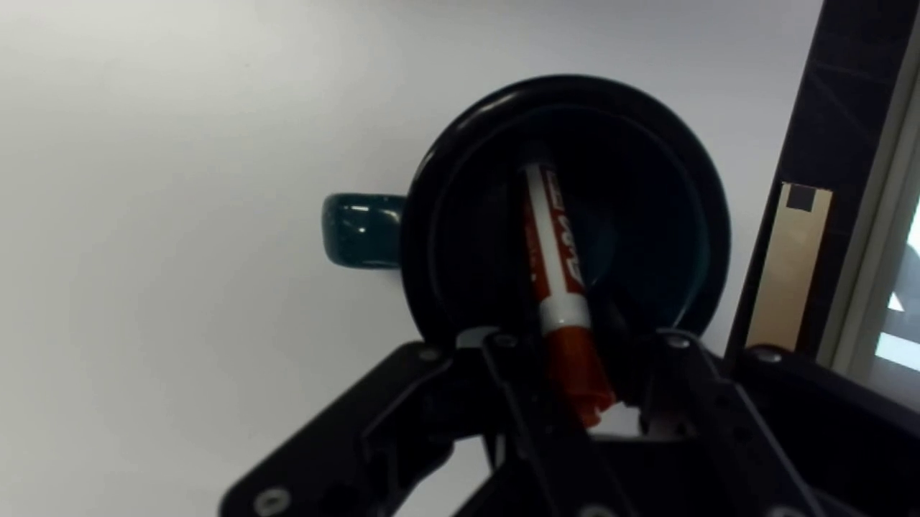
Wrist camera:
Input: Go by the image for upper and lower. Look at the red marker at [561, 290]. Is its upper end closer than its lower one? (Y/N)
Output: N
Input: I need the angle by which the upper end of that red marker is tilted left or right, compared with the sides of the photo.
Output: 11 deg left
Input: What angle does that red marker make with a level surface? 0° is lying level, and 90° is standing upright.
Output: 46 deg
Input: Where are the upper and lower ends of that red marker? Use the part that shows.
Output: [535, 160] and [587, 427]
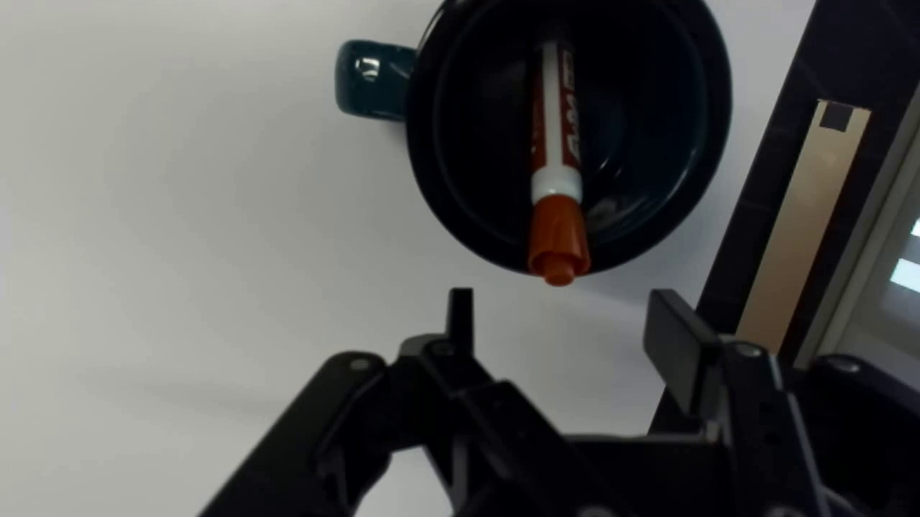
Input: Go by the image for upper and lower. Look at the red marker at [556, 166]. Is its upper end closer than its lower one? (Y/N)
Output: N
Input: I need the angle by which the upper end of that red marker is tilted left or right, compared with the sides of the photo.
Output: 1 deg left
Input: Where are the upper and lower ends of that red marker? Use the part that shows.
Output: [552, 38] and [559, 285]
